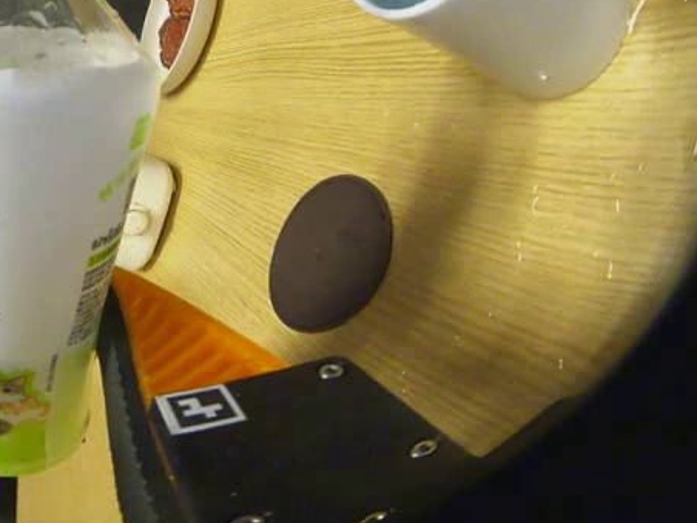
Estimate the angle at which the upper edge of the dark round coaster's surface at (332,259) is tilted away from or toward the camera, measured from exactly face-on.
Away by 2 deg
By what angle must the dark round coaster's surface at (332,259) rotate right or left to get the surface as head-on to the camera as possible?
Turn it right by 46 deg
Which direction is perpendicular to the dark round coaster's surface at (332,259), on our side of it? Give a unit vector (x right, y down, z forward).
(-0.70, -0.02, -0.71)
